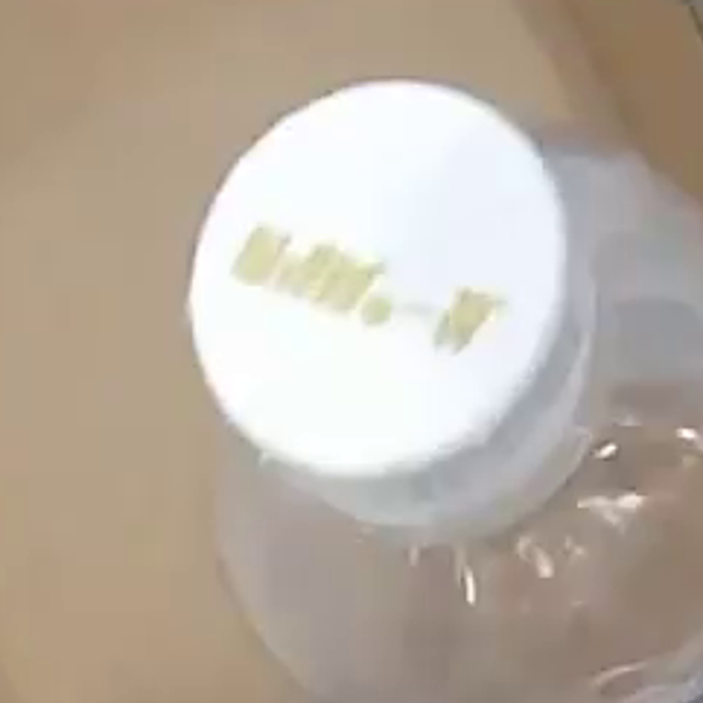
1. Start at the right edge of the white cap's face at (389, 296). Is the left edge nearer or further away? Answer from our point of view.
Further away.
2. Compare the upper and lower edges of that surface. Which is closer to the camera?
Lower.
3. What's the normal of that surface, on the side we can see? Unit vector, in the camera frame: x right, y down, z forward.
(-0.23, -0.29, -0.93)
